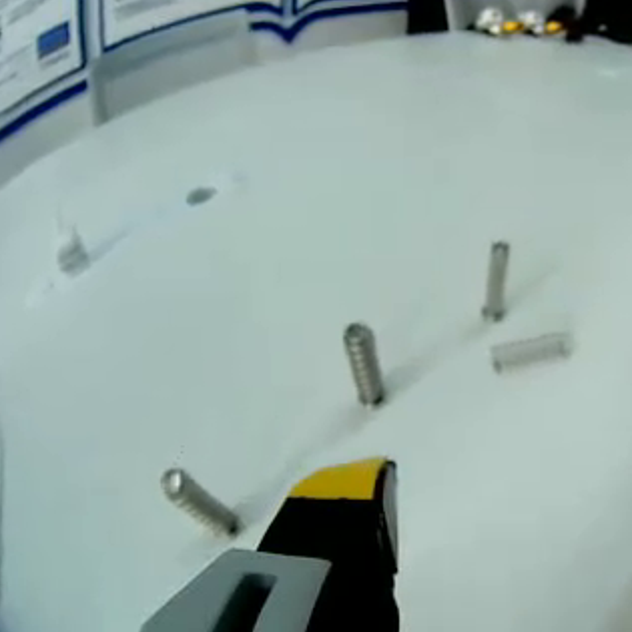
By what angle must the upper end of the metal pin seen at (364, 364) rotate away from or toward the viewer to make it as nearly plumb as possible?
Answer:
turn it 2 deg toward the viewer
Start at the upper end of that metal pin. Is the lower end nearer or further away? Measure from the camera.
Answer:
further away
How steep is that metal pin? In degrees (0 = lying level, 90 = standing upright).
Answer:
88 deg
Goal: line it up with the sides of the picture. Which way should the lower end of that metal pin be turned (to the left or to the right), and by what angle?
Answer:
turn it 13 deg to the left
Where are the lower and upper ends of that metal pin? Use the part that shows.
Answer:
(375, 405) and (355, 323)
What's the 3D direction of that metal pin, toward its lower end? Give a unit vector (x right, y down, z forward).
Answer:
(0.20, 0.71, 0.67)
